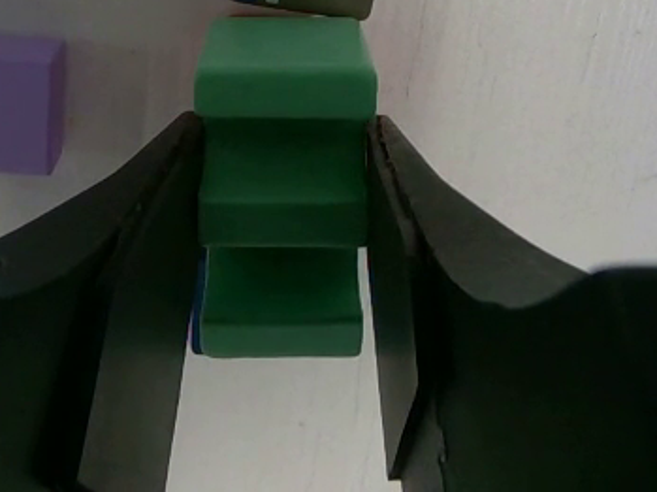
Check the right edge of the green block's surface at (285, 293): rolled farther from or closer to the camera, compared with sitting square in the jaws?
farther from the camera
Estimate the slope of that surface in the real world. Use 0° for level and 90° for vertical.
53°
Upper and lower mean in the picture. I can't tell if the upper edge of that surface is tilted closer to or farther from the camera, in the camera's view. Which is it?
farther from the camera
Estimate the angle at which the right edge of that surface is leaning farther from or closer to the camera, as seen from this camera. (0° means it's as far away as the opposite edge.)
7° farther from the camera
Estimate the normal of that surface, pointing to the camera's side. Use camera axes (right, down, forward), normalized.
(0.16, -0.32, -0.93)
